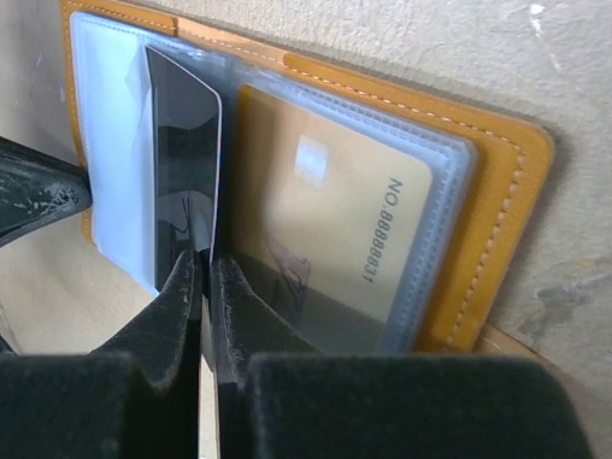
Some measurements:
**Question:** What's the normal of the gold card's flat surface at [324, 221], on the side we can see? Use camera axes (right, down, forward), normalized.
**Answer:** (-0.67, 0.28, -0.69)

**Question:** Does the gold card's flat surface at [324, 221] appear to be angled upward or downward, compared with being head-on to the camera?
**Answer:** down

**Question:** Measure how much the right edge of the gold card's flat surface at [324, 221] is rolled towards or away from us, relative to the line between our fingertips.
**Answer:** 51° towards

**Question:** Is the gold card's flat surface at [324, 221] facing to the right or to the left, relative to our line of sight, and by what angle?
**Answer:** 42° left

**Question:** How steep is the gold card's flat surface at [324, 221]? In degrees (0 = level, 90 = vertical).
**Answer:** 3°

